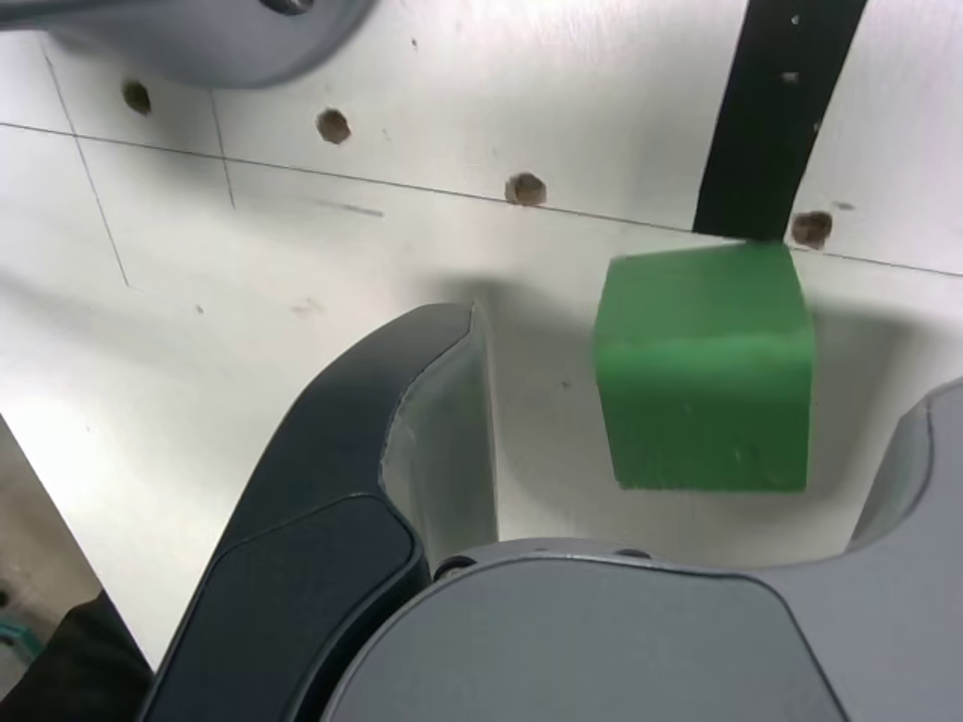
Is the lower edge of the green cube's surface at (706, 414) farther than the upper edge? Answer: yes
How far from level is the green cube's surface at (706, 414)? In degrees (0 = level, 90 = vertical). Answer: 2°
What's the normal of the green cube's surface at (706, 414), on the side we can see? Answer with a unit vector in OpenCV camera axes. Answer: (-0.27, 0.55, -0.80)
